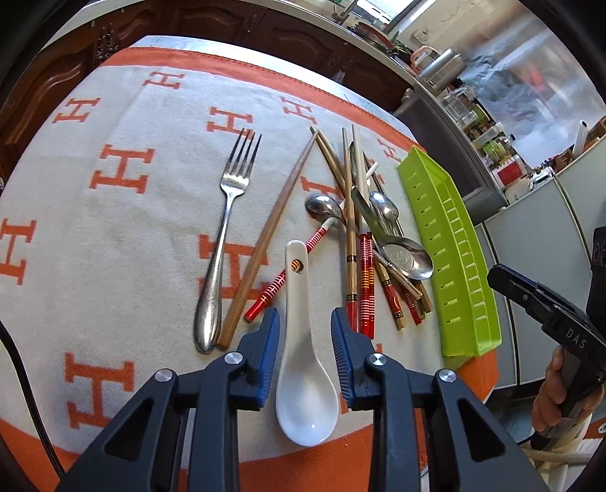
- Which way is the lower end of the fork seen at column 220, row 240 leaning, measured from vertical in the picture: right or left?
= left
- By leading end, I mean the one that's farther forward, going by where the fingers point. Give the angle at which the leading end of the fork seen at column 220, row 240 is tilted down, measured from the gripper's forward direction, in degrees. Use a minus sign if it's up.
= -48
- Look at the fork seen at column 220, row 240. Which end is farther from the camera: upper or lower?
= the upper end
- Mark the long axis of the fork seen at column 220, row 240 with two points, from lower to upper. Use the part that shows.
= column 203, row 353 and column 251, row 130
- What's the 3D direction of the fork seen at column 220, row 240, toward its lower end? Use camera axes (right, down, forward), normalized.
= (-0.02, 0.87, -0.49)
